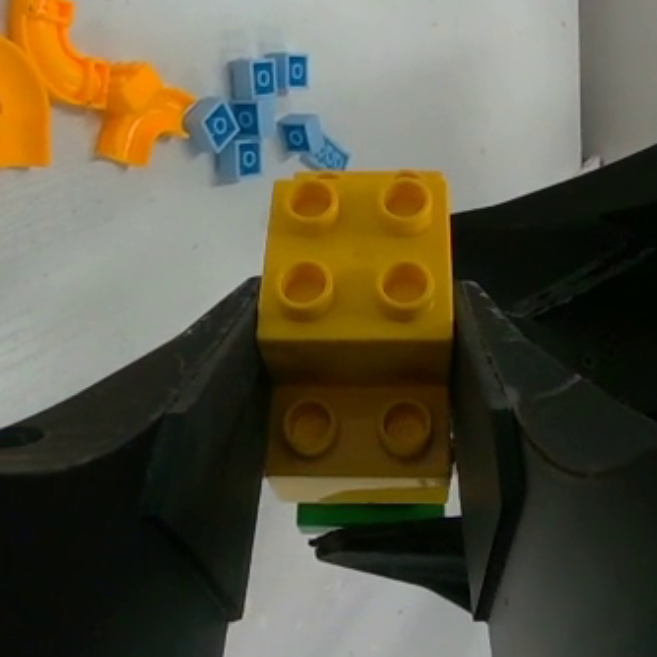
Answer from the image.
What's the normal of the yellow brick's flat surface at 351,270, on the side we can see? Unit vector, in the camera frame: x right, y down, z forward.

x=-0.06, y=-0.41, z=-0.91

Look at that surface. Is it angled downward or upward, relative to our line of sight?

up

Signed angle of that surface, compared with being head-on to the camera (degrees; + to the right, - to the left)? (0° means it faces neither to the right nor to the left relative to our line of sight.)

-2

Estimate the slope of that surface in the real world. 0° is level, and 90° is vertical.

67 degrees

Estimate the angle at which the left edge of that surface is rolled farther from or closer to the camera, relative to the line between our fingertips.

2 degrees closer

